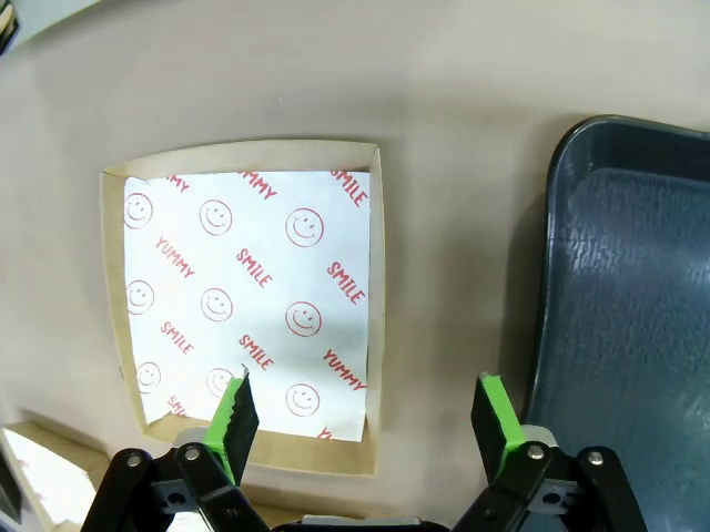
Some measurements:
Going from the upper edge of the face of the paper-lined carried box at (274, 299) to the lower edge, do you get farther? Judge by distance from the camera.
yes

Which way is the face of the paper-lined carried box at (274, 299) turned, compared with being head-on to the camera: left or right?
left

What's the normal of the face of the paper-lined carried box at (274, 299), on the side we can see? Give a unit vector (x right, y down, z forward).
x=-0.15, y=0.20, z=-0.97

